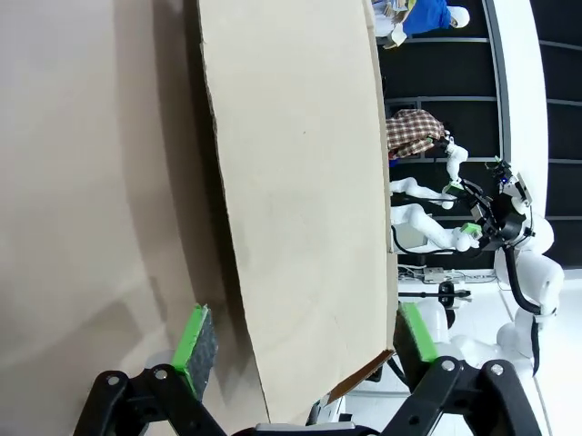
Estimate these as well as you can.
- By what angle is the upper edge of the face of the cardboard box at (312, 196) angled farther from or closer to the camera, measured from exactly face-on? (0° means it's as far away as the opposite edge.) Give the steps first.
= Normal (right, down, forward): [0.61, 0.12, -0.78]
Result: 5° closer to the camera
